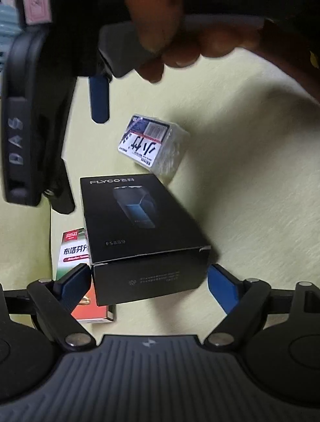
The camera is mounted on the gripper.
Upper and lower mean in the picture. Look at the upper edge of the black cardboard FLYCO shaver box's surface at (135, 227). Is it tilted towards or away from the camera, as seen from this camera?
Away

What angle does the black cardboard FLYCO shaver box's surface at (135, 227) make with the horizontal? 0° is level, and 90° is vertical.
65°

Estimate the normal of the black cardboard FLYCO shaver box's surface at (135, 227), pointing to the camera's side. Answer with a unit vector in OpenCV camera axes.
(0.09, -0.84, -0.53)

